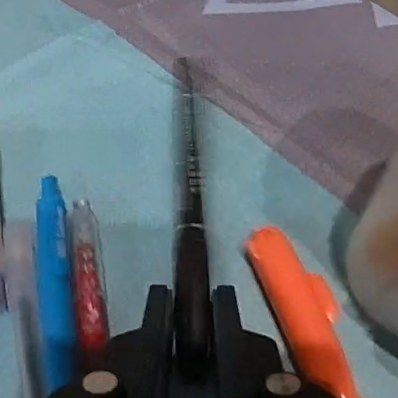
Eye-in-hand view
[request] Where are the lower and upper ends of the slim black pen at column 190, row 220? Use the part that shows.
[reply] column 193, row 383 and column 187, row 57
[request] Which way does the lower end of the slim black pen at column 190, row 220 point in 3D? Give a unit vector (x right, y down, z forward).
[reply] x=0.03, y=0.75, z=-0.66
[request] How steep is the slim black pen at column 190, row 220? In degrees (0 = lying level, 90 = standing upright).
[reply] 6 deg
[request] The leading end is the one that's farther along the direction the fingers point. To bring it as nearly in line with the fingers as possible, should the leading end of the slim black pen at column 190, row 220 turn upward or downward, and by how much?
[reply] turn it 33 deg downward
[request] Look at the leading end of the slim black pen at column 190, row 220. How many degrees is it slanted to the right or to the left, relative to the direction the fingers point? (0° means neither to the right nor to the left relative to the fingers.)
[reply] 1 deg to the left
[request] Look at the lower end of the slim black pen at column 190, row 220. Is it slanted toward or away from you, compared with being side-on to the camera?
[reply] toward me
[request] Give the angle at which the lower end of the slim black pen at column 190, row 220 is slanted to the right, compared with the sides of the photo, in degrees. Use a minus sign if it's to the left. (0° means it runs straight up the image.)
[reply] 1
